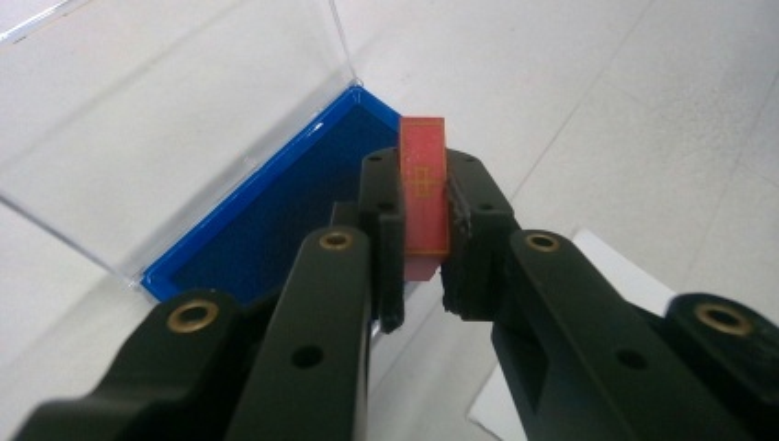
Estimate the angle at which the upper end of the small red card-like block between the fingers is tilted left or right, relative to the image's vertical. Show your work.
Ends: upper 420,117; lower 431,280
Result: left by 4 degrees

